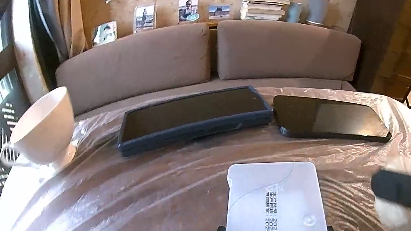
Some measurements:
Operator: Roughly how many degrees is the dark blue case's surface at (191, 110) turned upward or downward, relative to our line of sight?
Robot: upward by 58 degrees
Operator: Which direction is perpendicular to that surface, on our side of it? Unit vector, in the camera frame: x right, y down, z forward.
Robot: (-0.10, -0.83, -0.56)
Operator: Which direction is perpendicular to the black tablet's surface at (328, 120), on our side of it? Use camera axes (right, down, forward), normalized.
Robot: (-0.08, -0.82, -0.56)
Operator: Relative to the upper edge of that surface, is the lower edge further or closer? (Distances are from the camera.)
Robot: closer
